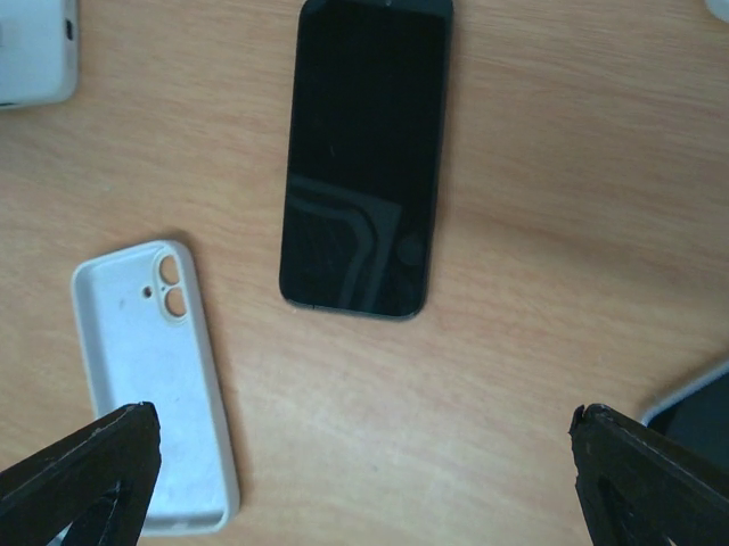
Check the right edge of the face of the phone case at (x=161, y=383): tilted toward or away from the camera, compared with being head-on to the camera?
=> toward the camera
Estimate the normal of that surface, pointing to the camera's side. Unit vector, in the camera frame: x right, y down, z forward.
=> x=-0.30, y=0.03, z=-0.95
